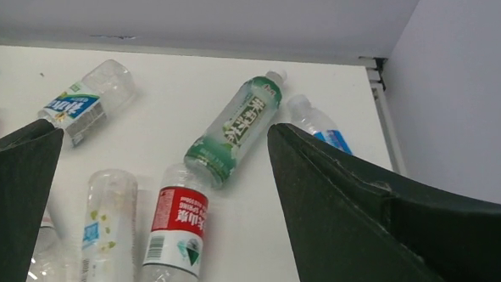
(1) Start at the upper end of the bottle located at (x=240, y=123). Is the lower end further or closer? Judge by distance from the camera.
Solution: Closer.
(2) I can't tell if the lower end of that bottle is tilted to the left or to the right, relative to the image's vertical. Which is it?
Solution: To the left.
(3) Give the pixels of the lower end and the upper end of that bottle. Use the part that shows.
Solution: (x=200, y=177) and (x=281, y=69)
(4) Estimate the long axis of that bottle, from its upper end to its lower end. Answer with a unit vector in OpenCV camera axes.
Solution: x=-0.50, y=0.71, z=-0.50
